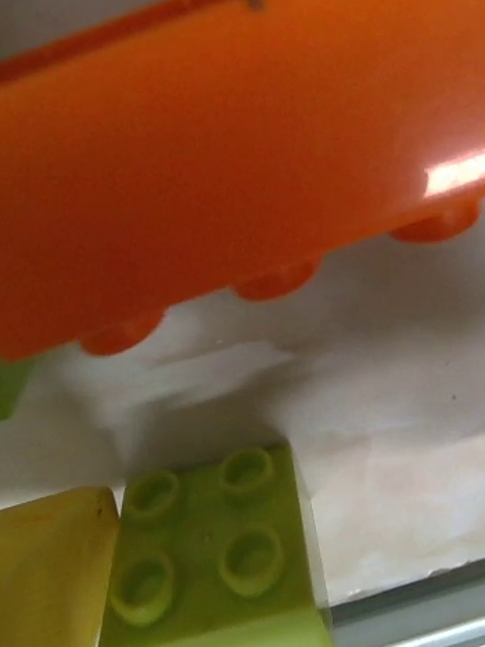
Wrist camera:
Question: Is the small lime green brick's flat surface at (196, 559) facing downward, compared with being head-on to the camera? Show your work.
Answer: Normal (right, down, forward): (-0.24, -0.78, -0.58)
Result: no

